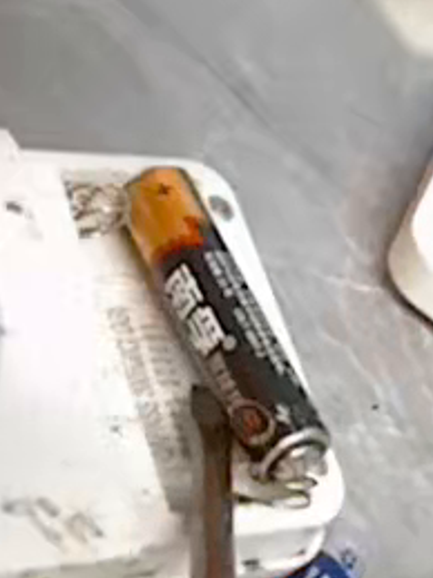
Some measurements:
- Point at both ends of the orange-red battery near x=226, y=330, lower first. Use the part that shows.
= x=310, y=488 and x=142, y=172
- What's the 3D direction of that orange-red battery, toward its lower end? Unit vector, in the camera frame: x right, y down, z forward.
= x=0.45, y=0.79, z=-0.41
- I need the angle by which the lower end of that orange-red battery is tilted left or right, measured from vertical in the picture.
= 28° right
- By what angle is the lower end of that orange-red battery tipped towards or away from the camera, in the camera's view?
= 23° towards
